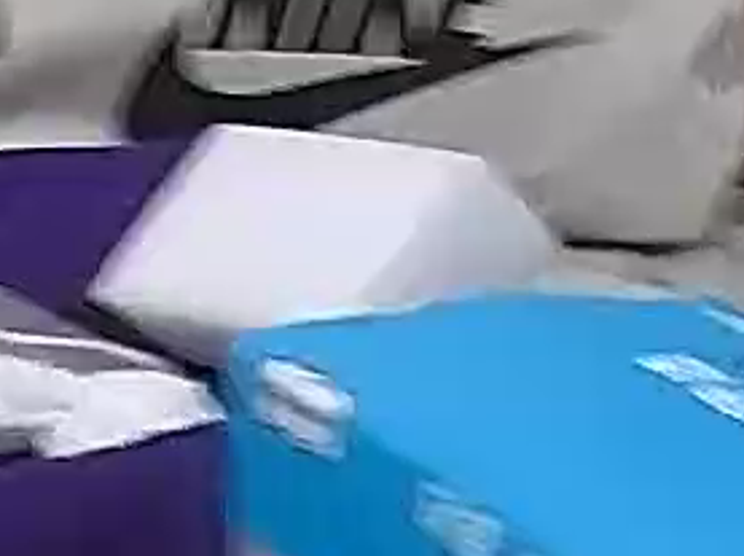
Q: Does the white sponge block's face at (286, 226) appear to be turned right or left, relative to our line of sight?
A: Left
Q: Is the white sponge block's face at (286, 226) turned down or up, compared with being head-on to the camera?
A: Up
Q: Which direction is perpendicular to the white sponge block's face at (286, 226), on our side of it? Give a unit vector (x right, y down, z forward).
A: x=-0.53, y=-0.59, z=-0.61
